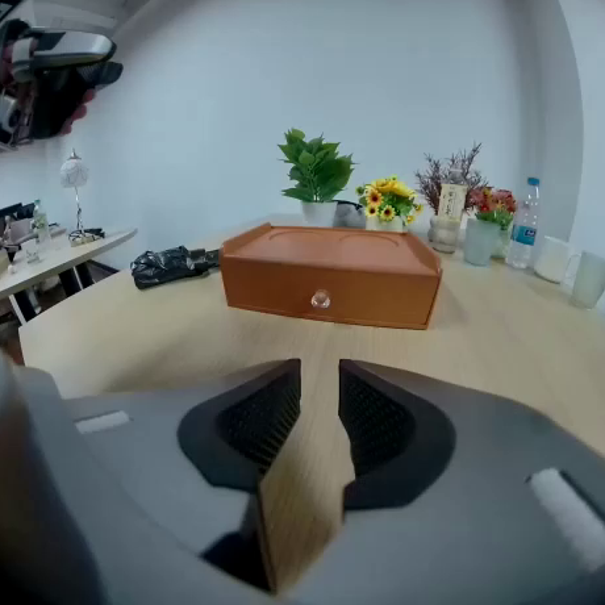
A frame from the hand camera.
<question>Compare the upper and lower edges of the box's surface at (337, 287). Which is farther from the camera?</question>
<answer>lower</answer>
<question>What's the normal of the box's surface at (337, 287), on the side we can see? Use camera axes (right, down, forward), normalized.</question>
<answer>[-0.26, 0.53, -0.81]</answer>
